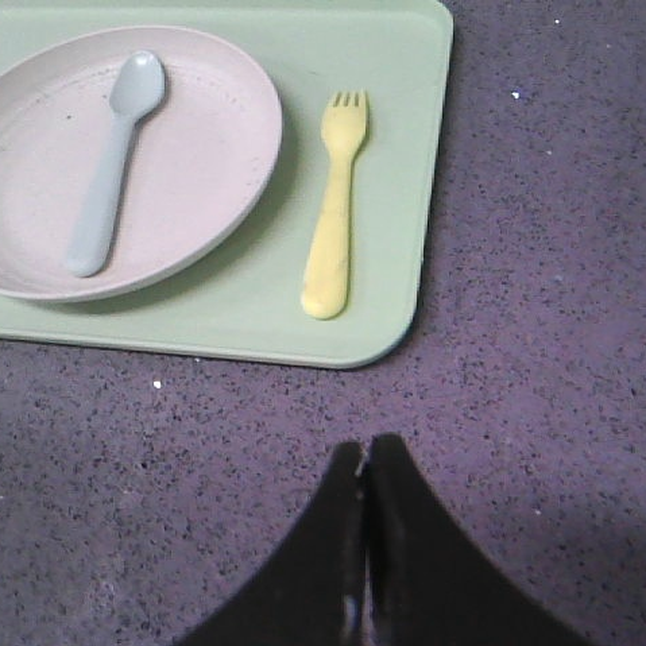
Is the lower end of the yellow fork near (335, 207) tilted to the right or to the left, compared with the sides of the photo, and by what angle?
6 degrees to the left.
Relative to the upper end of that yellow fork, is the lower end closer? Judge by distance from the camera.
Yes.
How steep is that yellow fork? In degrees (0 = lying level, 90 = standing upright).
1 degree.
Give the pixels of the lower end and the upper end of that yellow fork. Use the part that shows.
(323, 319) and (347, 89)
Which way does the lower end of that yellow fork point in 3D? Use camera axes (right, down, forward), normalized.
(-0.09, 0.87, -0.49)
